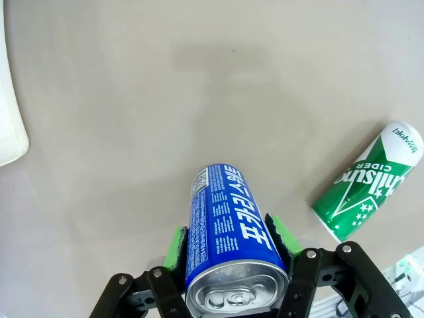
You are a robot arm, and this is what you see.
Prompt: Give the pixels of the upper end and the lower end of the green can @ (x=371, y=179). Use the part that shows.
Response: (x=412, y=127) and (x=325, y=227)

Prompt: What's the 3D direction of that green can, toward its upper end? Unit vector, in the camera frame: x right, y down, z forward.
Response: (0.69, -0.71, -0.17)

